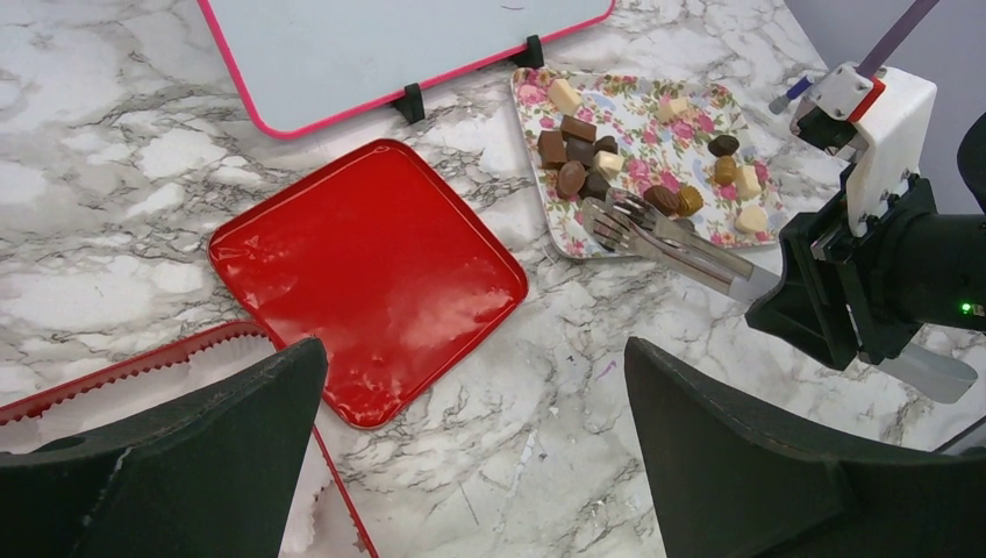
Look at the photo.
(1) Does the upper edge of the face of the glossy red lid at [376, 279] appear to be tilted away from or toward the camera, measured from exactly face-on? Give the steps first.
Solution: Normal (right, down, forward): (0.30, -0.37, -0.88)
Result: away from the camera
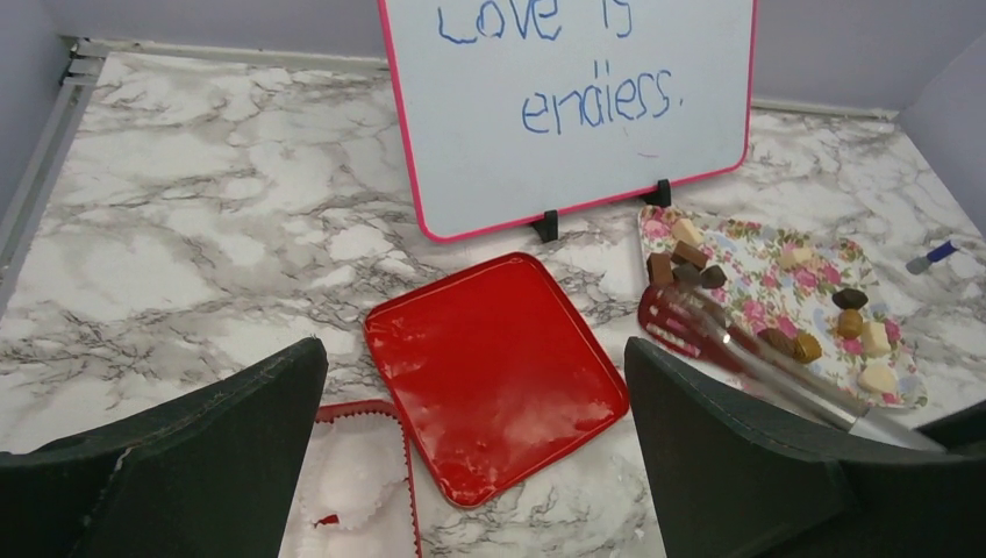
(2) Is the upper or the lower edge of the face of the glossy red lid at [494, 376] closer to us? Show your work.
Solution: Normal (right, down, forward): (0.19, -0.51, -0.84)
Result: the lower edge
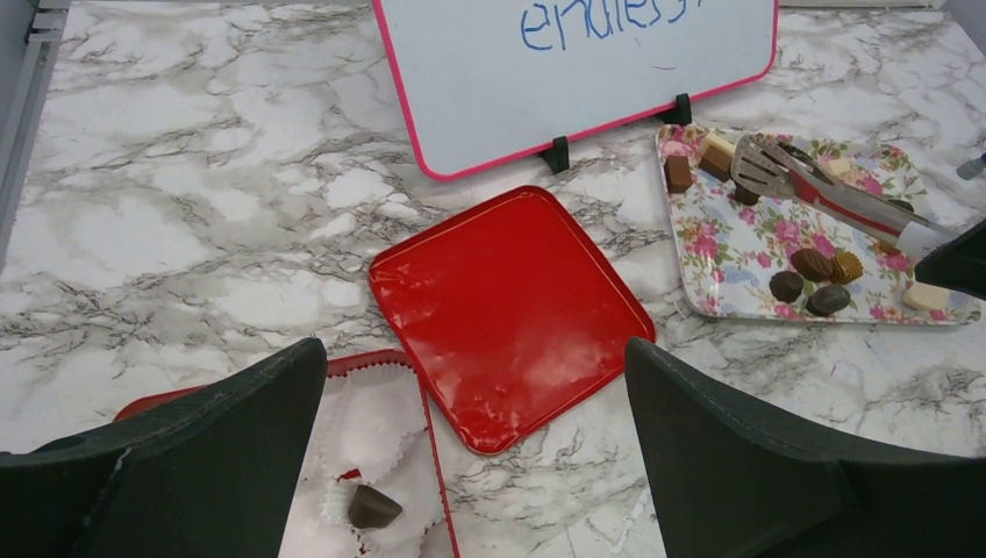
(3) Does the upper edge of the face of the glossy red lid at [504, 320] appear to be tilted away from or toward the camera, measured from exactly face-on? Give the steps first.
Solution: Normal (right, down, forward): (0.13, -0.43, -0.89)
Result: away from the camera
